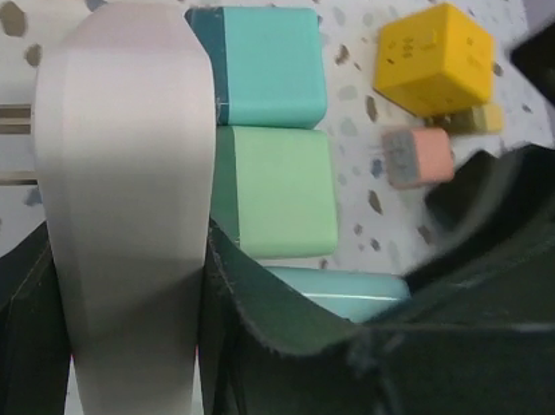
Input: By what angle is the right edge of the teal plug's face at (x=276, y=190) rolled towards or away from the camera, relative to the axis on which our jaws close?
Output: Away from the camera by 6°.
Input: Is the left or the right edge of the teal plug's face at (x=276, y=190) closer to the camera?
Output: The left edge.
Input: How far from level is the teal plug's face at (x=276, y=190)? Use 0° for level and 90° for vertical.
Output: 25°.
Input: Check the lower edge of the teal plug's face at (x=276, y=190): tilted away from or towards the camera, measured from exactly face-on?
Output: Towards the camera.
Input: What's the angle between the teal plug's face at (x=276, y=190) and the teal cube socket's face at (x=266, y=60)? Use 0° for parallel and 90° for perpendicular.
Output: 4°.
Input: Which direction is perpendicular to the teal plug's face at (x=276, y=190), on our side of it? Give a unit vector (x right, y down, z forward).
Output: (0.31, -0.17, -0.93)
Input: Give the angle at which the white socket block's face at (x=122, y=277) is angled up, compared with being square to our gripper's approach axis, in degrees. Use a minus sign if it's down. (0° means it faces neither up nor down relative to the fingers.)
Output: 13
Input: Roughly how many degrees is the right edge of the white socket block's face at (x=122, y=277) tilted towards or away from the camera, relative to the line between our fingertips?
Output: Away from the camera by 2°.
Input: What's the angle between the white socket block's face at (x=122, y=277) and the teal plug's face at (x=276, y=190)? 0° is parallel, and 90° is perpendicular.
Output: 52°.
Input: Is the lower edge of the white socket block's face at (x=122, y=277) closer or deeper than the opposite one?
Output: Deeper.
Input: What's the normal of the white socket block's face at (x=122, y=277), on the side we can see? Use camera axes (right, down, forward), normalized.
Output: (0.21, 0.68, -0.71)
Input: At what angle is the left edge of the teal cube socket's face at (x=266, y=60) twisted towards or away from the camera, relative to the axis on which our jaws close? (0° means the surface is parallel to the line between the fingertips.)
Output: Towards the camera by 1°.
